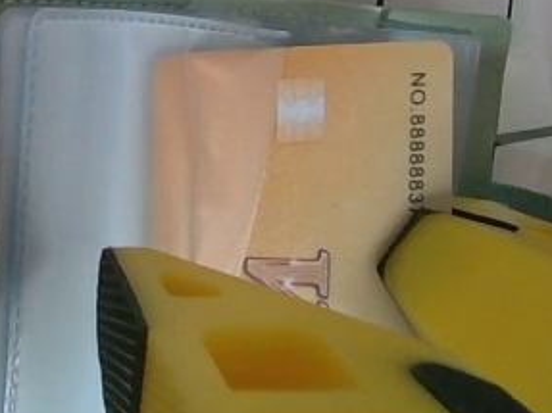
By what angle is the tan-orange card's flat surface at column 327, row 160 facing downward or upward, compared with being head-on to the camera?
down by 19°
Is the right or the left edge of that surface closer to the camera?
left
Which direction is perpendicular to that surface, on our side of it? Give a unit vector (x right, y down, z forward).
x=0.49, y=0.33, z=-0.80
